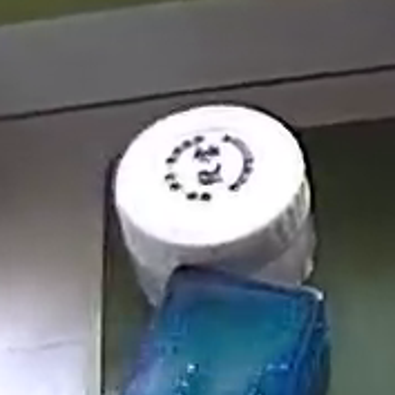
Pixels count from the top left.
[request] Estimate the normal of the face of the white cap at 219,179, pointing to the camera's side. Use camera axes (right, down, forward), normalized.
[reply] (-0.14, -0.66, -0.74)
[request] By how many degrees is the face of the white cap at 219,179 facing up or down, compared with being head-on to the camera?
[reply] up by 43 degrees
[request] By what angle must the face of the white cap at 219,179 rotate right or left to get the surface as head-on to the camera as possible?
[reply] turn it right by 10 degrees
